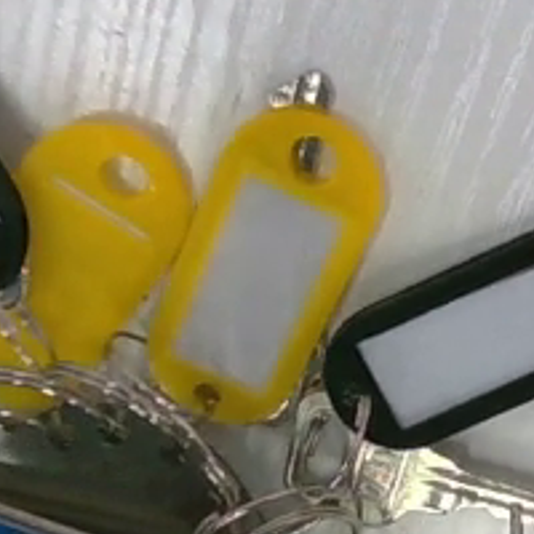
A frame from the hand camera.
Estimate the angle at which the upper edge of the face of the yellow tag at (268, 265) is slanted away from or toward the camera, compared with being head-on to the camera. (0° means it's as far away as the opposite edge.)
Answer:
Toward the camera by 19 degrees
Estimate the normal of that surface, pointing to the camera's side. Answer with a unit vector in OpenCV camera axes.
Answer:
(-0.20, 0.33, -0.92)
